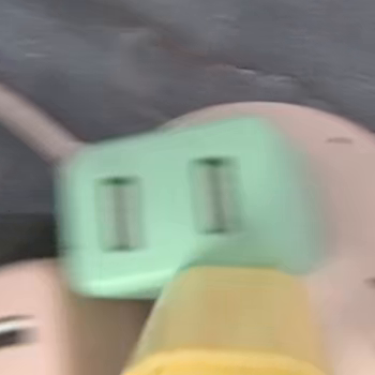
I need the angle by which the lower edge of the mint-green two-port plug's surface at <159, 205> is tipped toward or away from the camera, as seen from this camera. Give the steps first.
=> Normal (right, down, forward): x=-0.19, y=-0.12, z=-0.98
Result: 6 degrees toward
